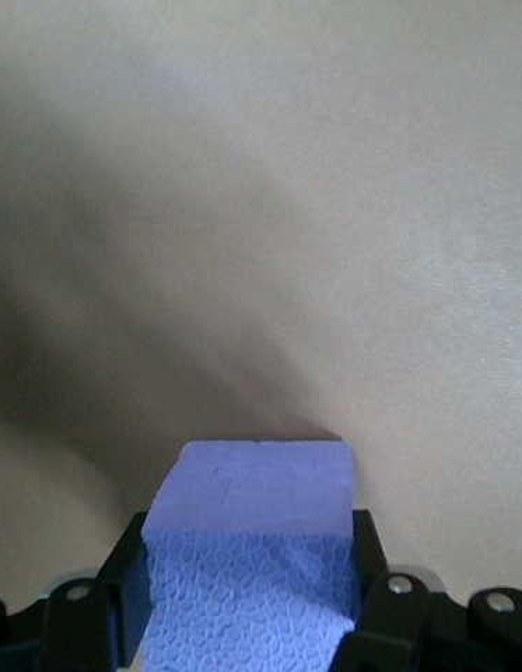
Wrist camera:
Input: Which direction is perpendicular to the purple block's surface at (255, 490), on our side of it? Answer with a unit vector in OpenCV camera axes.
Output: x=0.00, y=-0.98, z=-0.22
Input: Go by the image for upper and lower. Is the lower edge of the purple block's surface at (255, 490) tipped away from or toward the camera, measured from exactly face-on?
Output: toward the camera
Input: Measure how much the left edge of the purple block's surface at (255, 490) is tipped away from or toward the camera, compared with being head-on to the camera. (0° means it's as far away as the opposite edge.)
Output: 1 degree away from the camera
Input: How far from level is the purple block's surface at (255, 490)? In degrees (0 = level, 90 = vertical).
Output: 87 degrees
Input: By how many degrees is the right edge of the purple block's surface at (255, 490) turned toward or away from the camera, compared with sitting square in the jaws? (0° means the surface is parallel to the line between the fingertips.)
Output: 2 degrees away from the camera
